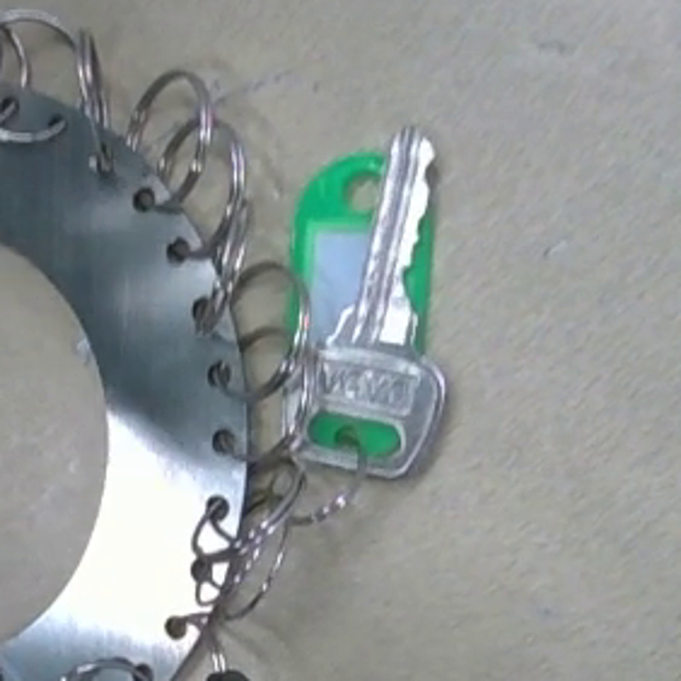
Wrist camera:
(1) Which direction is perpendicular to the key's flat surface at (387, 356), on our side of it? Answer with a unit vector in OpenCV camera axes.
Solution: [-0.26, -0.09, -0.96]
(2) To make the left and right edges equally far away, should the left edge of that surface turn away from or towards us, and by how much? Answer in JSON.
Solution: {"turn": "towards", "degrees": 13}
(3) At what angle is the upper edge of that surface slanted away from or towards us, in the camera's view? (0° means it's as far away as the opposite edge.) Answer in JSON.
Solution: {"direction": "away", "degrees": 4}
